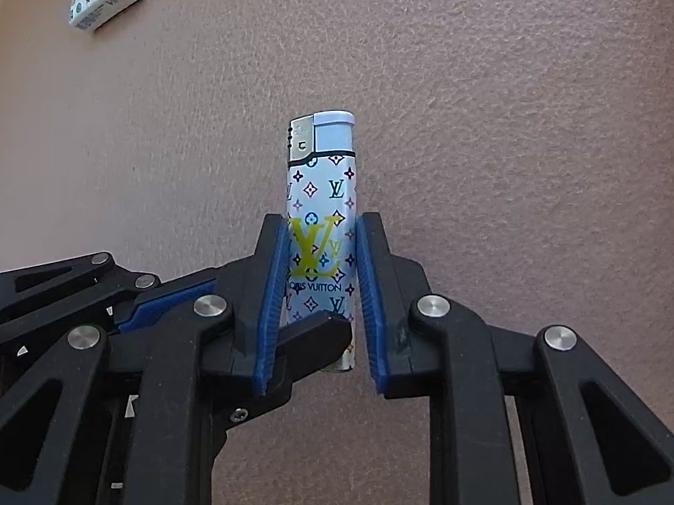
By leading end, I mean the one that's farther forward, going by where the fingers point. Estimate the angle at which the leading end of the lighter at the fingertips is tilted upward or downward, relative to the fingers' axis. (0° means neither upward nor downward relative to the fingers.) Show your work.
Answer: Ends: upper (320,110); lower (322,325)
Axis, lower to upper (right, down, forward): (-0.02, -1.00, 0.05)
Fingers: (-0.04, -0.54, 0.84)
Result: Up by 54°
